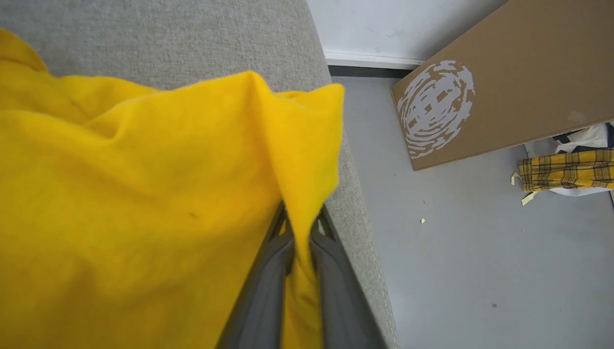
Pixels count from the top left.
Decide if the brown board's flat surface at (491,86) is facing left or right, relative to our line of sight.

left

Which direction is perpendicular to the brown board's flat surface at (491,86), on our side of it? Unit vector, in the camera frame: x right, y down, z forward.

(-0.86, 0.15, -0.49)

